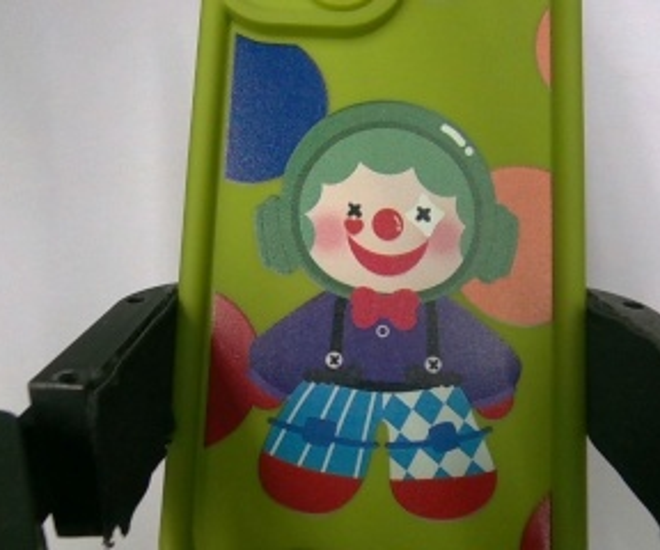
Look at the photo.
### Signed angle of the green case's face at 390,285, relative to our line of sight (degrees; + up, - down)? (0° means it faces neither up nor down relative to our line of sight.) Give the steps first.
Normal (right, down, forward): x=0.00, y=-0.12, z=-0.99
Result: 6

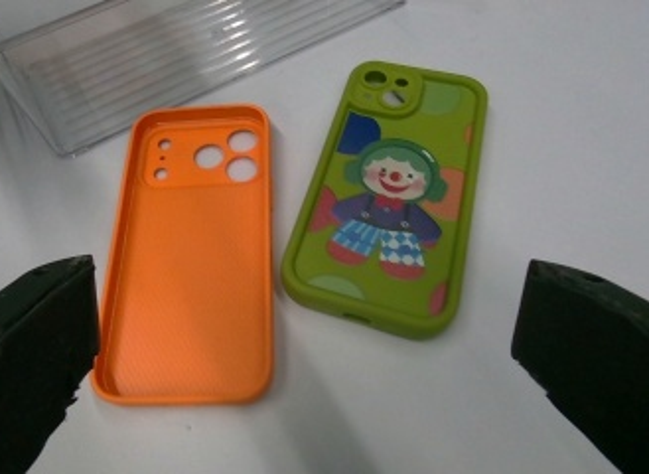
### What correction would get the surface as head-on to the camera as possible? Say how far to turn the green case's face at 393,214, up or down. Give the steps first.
Normal (right, down, forward): x=0.03, y=-0.49, z=-0.87
Result: turn it down by 33 deg

